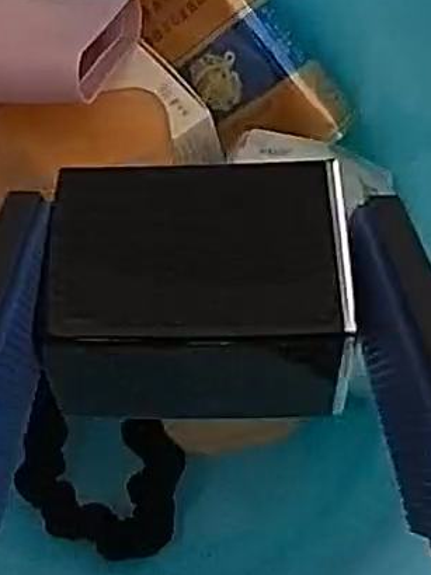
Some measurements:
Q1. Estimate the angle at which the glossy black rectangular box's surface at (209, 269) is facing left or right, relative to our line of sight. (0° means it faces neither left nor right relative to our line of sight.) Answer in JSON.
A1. {"direction": "left", "degrees": 2}

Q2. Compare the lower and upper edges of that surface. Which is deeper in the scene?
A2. Upper

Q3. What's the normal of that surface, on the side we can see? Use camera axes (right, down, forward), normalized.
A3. x=-0.03, y=-0.48, z=-0.88

